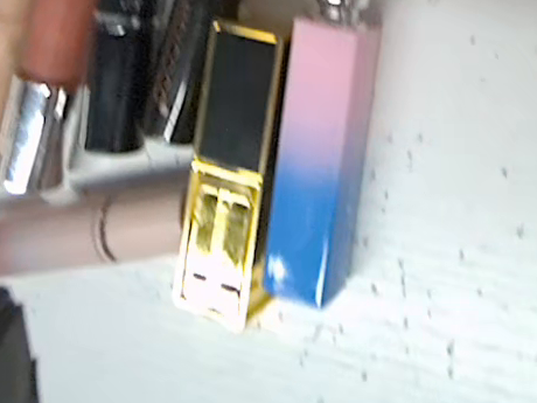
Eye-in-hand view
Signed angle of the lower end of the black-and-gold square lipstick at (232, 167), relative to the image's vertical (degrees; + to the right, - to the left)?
-8
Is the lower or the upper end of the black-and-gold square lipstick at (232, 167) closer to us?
upper
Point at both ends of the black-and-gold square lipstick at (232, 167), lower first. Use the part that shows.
(209, 326) and (252, 24)
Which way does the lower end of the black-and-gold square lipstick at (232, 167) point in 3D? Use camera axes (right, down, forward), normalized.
x=-0.14, y=0.92, z=0.37
